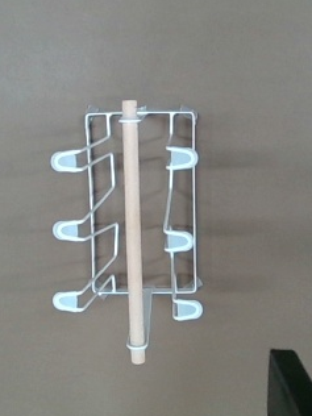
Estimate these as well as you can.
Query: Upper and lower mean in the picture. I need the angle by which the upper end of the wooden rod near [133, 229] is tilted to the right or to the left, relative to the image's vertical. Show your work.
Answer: Ends: upper [129, 100]; lower [138, 364]
Result: 2° to the left
